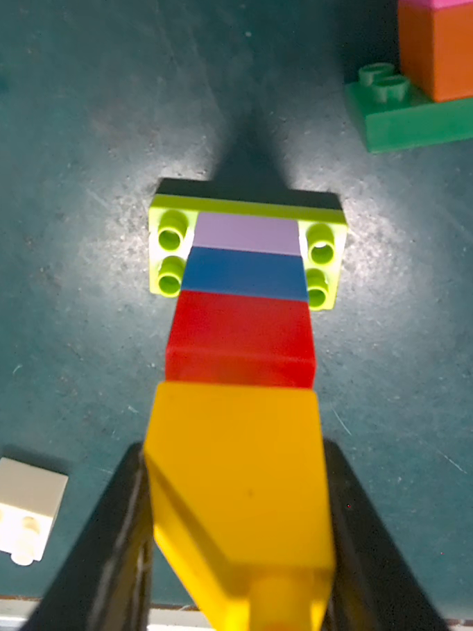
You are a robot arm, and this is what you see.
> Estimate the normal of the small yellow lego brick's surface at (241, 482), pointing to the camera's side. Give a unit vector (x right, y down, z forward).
(0.01, -0.66, -0.75)
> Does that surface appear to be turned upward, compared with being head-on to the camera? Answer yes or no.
Yes.
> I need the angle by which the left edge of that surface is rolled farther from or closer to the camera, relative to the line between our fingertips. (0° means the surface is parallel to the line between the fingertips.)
1° farther from the camera.
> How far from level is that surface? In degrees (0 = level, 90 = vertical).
79°.
